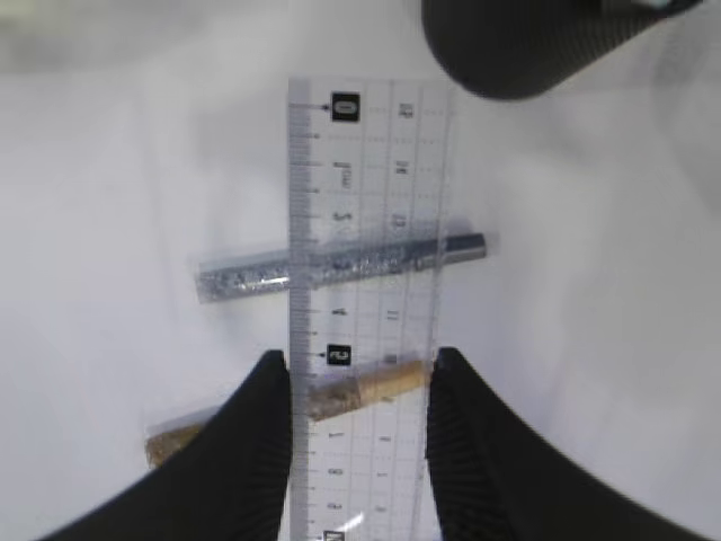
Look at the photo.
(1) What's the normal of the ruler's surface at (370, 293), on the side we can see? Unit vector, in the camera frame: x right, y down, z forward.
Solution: x=0.05, y=0.38, z=-0.92
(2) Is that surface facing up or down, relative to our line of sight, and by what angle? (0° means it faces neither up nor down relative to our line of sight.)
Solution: 25 deg down
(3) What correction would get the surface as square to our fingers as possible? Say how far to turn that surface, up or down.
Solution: Turn it 4 deg down
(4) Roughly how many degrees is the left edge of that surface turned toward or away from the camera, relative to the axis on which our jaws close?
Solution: 1 deg toward
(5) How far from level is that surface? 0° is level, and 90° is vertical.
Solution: 17 deg
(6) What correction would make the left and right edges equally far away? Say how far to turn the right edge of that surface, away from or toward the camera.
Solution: Turn it 4 deg toward the camera
